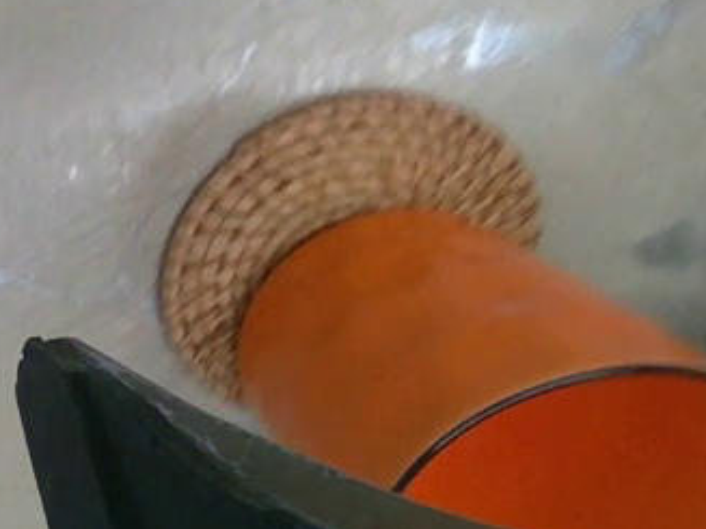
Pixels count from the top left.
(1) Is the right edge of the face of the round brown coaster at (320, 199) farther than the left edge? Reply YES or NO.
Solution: YES
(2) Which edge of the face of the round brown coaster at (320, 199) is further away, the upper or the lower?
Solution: Lower
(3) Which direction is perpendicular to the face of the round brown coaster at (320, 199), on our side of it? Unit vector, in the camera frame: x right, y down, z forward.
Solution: (0.45, 0.41, -0.79)
